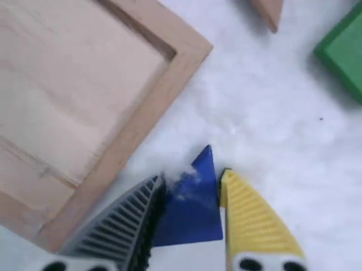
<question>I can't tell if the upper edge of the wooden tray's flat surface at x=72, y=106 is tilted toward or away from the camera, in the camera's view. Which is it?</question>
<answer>Toward.</answer>
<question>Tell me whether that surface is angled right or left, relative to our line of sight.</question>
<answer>Left.</answer>
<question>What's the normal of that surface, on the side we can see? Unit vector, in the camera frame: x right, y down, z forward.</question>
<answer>[-0.10, 0.32, -0.94]</answer>
